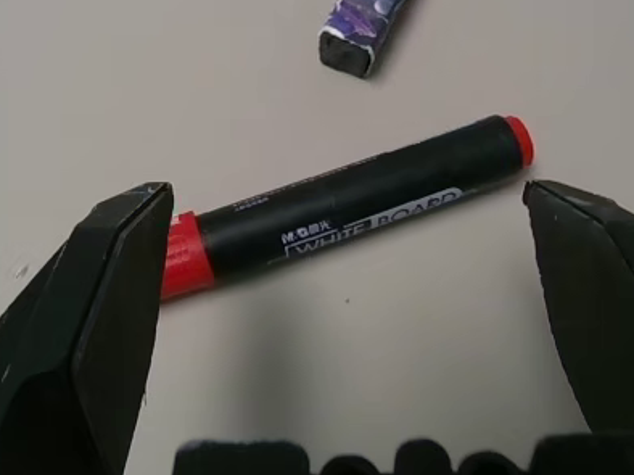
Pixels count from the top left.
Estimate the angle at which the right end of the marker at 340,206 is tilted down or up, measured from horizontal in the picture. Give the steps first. Ends: right 530,138; left 153,272
Result: 19° up.
